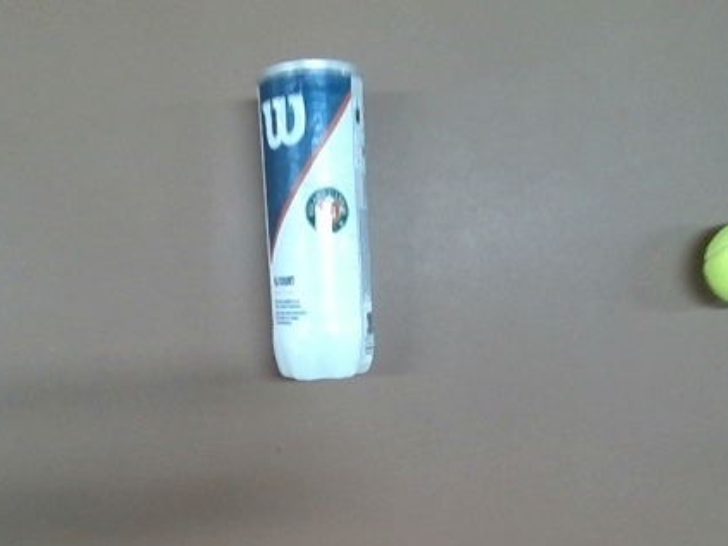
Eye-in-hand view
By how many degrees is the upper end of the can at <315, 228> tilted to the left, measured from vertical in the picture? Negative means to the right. 3
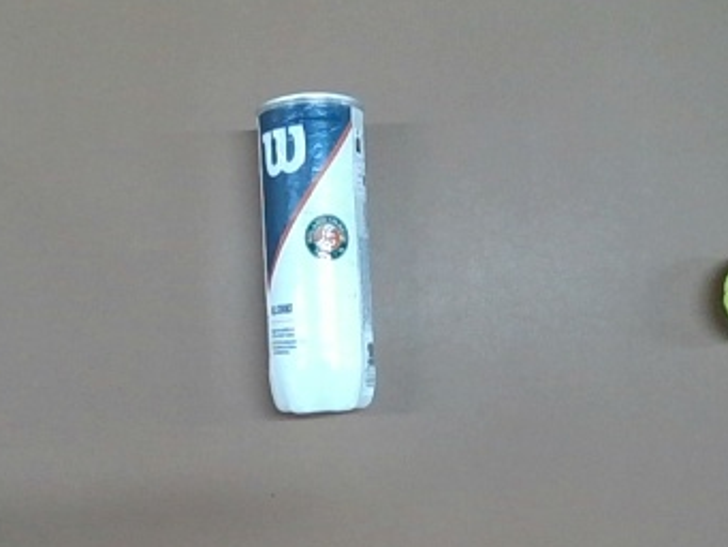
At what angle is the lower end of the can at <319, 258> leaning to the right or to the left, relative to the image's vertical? 3° to the right
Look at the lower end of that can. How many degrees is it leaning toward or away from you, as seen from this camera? 7° toward me
